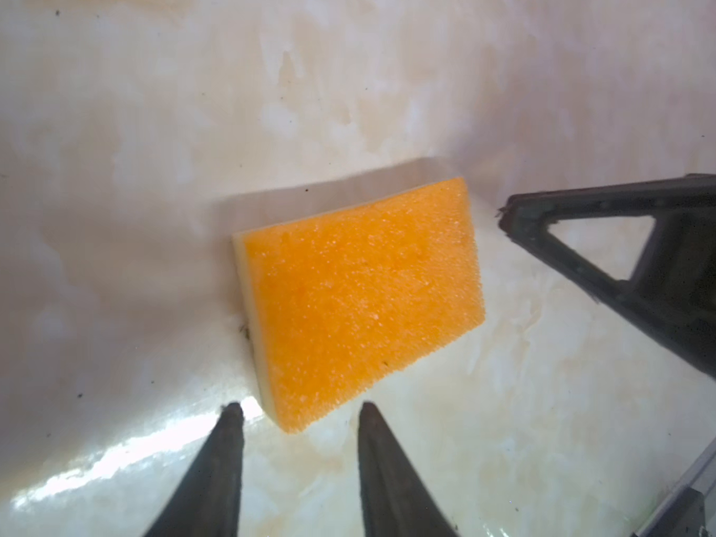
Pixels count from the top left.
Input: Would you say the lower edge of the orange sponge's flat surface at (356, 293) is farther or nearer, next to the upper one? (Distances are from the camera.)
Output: farther
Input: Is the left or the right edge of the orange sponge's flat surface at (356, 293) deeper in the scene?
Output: right
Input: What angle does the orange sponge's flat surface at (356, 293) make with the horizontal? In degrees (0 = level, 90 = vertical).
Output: 1°
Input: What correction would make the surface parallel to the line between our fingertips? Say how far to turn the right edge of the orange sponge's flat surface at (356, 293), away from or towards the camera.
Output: turn it 27° towards the camera
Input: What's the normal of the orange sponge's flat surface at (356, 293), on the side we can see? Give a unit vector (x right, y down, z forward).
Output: (0.61, 0.09, -0.79)
